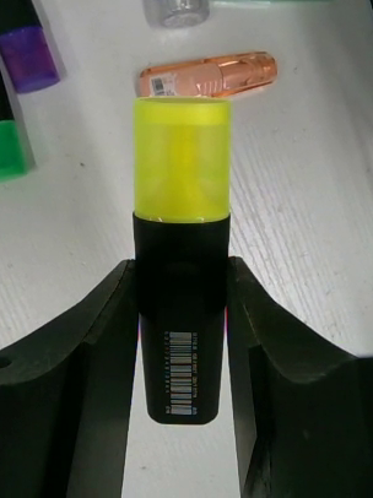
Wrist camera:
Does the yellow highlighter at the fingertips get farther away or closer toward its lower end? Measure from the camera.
farther away
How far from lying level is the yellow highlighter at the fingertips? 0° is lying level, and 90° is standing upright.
17 degrees
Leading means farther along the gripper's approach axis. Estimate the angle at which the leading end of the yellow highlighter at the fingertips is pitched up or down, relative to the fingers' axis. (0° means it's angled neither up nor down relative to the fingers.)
up by 59 degrees
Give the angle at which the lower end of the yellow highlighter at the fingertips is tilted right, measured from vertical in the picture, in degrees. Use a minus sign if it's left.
1
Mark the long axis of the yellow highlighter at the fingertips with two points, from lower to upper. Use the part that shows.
186,424 and 179,98
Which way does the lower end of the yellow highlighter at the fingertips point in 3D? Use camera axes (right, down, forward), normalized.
[0.02, 0.91, 0.41]
